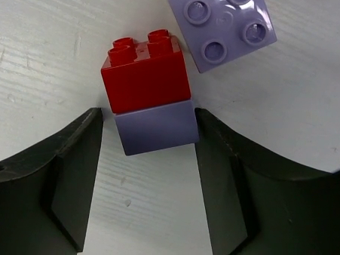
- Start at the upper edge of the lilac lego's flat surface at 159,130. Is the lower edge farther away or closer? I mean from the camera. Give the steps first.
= Normal (right, down, forward): x=0.05, y=0.52, z=-0.85
Result: Farther away
